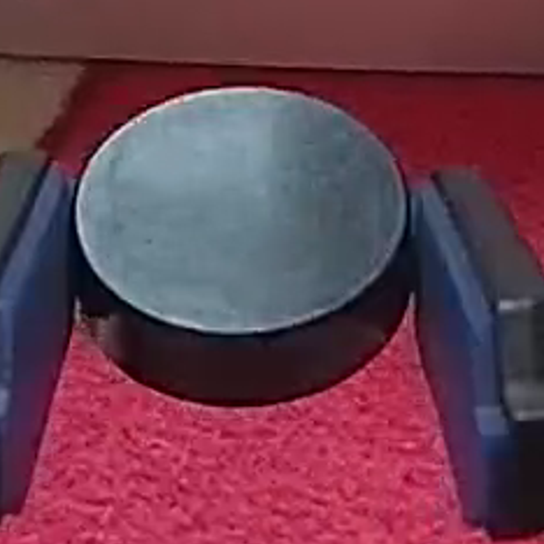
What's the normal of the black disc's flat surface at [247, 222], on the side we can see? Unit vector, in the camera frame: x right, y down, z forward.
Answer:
(-0.02, -0.65, -0.76)
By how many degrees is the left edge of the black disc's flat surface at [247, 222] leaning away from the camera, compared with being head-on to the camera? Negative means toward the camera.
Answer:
2
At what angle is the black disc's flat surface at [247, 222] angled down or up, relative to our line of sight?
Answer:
42 degrees up
